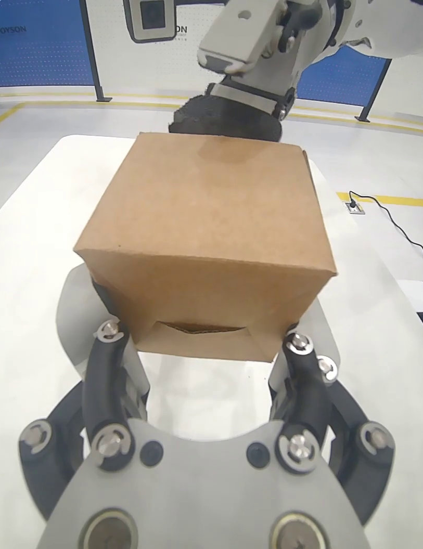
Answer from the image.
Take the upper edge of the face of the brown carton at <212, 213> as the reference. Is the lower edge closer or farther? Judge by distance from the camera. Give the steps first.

Normal (right, down, forward): x=0.03, y=-0.63, z=-0.78
Result: closer

